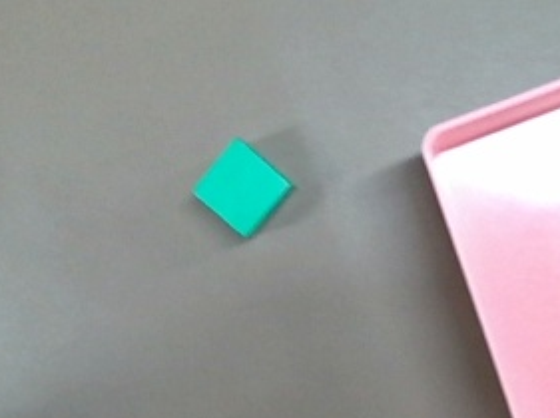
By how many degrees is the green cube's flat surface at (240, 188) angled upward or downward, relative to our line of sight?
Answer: 1 deg down.
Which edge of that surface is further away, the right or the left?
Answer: Left.
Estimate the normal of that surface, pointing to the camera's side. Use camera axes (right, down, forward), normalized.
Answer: [-0.10, 0.04, -0.99]
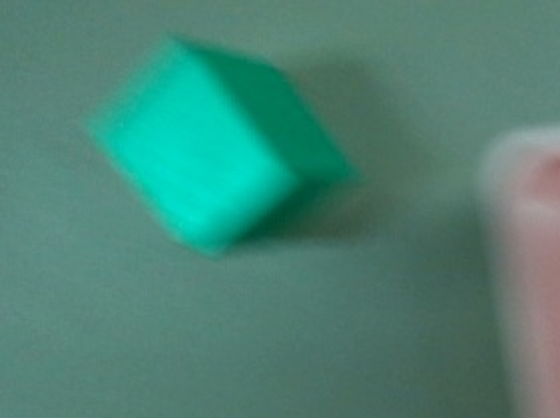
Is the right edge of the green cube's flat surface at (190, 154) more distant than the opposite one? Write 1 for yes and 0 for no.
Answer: 0
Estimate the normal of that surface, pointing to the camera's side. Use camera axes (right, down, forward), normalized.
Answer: [-0.50, 0.10, -0.86]
